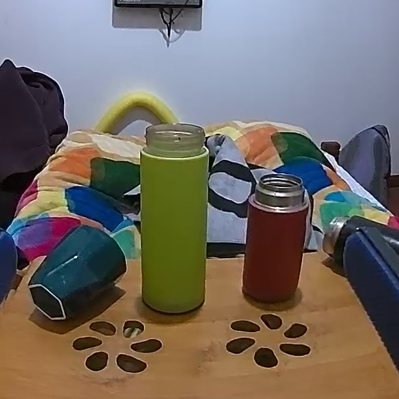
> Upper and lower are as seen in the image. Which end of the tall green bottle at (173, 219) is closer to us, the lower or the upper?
the upper end
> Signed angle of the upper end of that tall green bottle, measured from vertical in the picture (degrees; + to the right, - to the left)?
0
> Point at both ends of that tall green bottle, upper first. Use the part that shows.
(174, 124) and (173, 313)
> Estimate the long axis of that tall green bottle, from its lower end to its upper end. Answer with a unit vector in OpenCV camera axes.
x=0.02, y=-0.95, z=-0.31
